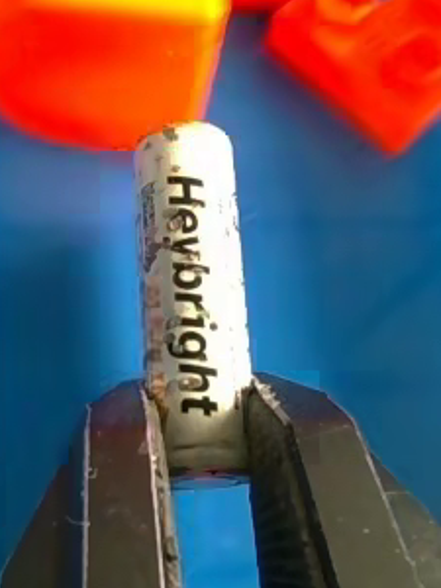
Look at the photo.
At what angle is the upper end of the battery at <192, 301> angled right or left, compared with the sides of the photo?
3 deg left.
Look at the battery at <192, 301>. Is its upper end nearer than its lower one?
No.
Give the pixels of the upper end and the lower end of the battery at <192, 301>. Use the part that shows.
<183, 123> and <201, 474>
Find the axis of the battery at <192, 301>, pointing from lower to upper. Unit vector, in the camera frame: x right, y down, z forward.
x=-0.06, y=-0.90, z=0.43
